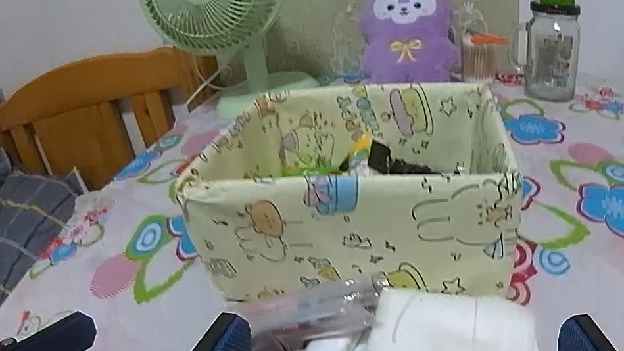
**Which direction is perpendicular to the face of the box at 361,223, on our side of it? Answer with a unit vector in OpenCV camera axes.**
x=-0.22, y=0.52, z=-0.83

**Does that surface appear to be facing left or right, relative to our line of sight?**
left

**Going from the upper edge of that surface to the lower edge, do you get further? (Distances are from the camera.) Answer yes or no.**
yes

